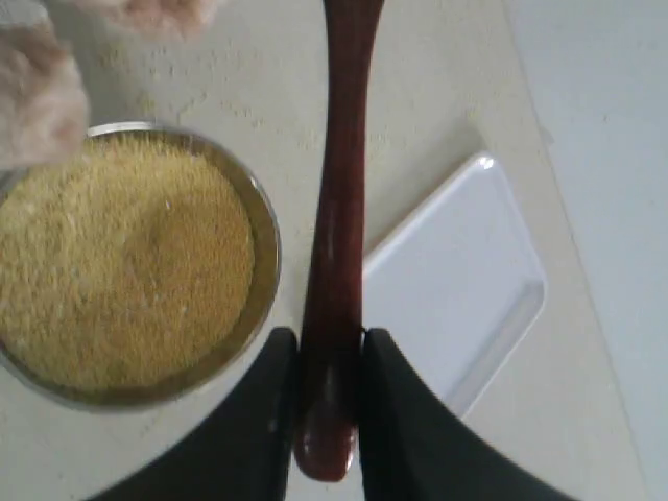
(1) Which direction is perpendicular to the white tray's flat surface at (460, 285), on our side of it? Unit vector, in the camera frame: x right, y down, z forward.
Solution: [0.60, 0.07, -0.79]
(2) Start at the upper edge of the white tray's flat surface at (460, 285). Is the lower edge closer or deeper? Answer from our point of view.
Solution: deeper
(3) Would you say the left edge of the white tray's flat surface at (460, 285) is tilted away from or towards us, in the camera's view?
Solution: towards us
